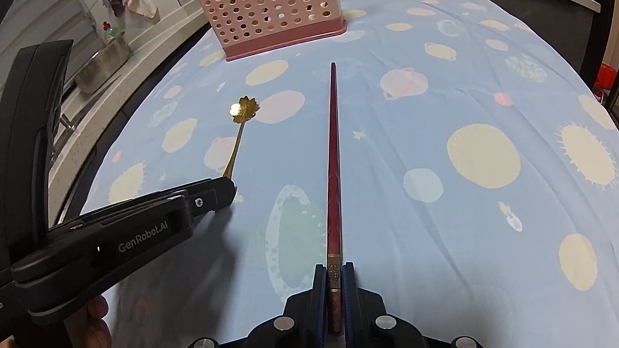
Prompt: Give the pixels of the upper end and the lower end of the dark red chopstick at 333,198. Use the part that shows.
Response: 333,62 and 334,334

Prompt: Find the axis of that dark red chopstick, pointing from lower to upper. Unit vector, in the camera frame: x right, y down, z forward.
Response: x=0.05, y=-0.77, z=0.64

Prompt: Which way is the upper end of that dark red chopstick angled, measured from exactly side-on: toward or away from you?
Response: away

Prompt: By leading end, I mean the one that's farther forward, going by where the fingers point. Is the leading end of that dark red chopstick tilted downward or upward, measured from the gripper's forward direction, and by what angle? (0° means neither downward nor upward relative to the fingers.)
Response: 43 degrees up

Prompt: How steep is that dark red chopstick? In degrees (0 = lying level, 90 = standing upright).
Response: 2 degrees

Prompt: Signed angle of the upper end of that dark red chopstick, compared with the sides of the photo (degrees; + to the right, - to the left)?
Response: 0

